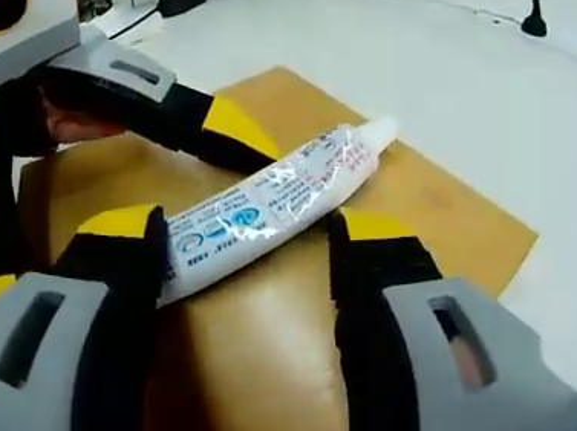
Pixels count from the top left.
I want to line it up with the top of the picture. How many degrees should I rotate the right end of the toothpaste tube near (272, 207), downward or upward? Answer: Turn it down by 33 deg.
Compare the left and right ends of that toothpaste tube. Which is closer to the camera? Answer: Left.
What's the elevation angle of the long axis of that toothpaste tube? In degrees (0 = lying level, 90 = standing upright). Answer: 4 deg.
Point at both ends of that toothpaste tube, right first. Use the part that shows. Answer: (391, 118) and (143, 280)
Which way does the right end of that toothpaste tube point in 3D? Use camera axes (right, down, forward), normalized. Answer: x=0.79, y=-0.56, z=0.23
